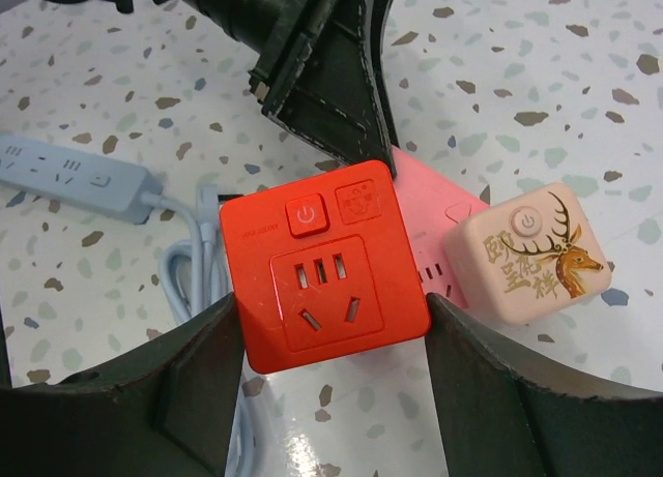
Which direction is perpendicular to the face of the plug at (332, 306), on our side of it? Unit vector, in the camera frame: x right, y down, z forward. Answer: (-0.10, -0.18, -0.98)
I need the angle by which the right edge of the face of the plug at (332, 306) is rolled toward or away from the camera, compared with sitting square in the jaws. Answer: 4° toward.
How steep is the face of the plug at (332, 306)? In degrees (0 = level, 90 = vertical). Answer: 14°.
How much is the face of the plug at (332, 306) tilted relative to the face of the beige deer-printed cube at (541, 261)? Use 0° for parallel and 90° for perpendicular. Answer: 2°.
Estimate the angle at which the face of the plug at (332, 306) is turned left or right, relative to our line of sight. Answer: 5° left.
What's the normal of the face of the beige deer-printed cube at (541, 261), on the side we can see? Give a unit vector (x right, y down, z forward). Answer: (-0.08, -0.21, -0.98)
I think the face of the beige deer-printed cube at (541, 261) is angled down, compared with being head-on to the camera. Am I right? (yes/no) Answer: No.
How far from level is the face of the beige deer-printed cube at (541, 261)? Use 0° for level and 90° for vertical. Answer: 14°.
